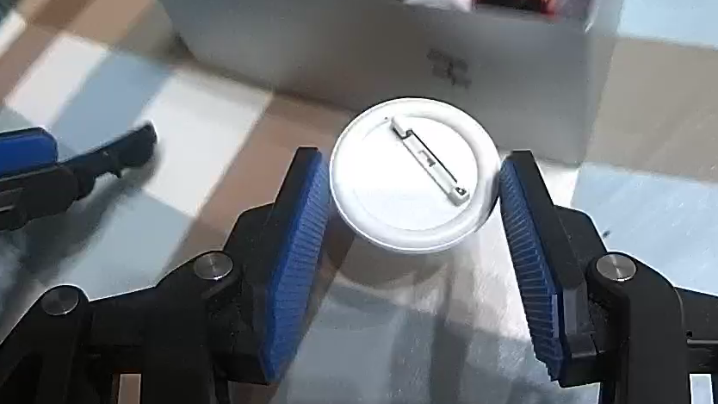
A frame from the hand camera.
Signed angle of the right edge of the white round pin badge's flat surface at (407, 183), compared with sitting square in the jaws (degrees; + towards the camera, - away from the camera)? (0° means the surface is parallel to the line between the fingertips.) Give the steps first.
Normal (right, down, forward): x=-0.07, y=-0.32, z=-0.94
Line between the fingertips: x=0.99, y=0.02, z=-0.10
Result: -1
